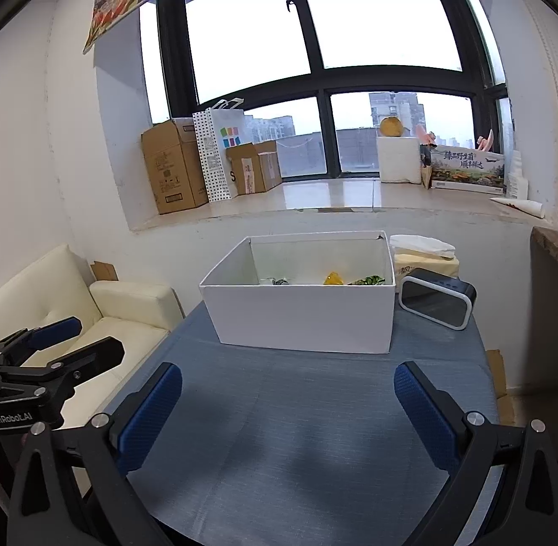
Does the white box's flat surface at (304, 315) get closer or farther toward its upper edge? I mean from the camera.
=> Closer
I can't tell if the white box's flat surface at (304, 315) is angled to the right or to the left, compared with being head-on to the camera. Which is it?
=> To the left
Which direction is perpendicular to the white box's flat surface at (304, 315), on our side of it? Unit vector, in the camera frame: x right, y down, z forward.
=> x=-0.27, y=0.49, z=-0.83
